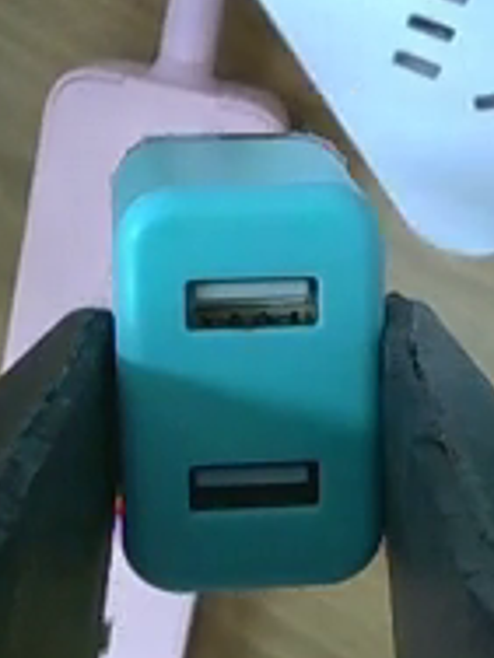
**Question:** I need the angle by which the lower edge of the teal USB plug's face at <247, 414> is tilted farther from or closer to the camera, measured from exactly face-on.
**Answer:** 17 deg farther

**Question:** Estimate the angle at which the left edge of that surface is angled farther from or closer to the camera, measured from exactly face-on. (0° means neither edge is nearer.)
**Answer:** 1 deg closer

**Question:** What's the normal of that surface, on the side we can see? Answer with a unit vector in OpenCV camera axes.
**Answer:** x=0.02, y=0.23, z=-0.97

